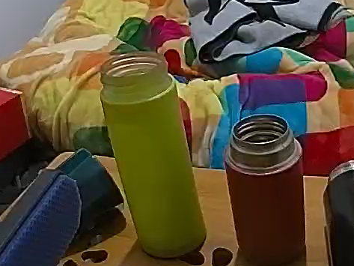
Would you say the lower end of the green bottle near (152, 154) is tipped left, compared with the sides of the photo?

no

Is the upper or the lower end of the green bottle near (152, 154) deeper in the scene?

the lower end

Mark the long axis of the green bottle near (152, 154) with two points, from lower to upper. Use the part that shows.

(175, 256) and (134, 51)

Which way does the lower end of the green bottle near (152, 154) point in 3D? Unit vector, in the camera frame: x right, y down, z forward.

(0.13, 0.87, 0.48)

